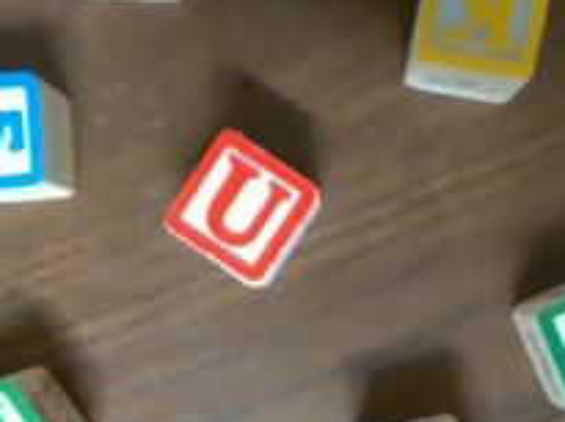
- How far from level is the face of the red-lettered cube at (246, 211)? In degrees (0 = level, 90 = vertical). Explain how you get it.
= Normal (right, down, forward): (-0.05, -0.08, -1.00)
Up: (-0.05, -0.08, -1.00)
Result: 0 degrees
